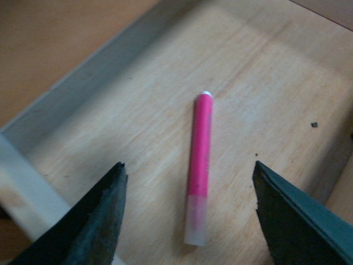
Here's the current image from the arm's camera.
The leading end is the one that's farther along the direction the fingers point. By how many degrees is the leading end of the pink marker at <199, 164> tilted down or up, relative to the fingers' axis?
up by 37°
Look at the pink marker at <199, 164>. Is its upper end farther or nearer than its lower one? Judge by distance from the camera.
farther
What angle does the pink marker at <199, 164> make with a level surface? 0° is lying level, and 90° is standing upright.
1°
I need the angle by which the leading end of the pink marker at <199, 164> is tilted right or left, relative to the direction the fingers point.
right by 9°
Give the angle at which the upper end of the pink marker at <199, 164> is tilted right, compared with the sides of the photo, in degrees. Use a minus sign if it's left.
4
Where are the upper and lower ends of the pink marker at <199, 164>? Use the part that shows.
<204, 91> and <192, 244>
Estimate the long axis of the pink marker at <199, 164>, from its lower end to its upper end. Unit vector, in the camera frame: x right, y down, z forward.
[0.11, -0.92, 0.37]
